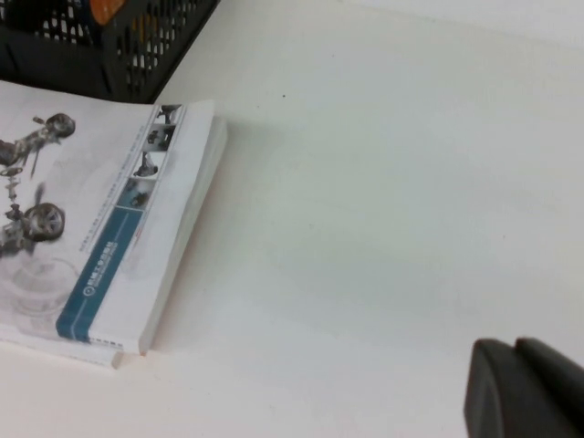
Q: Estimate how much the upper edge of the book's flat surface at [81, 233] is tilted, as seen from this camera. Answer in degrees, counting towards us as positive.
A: -35
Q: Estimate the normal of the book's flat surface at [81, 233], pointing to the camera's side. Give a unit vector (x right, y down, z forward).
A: (0.01, -0.57, -0.82)
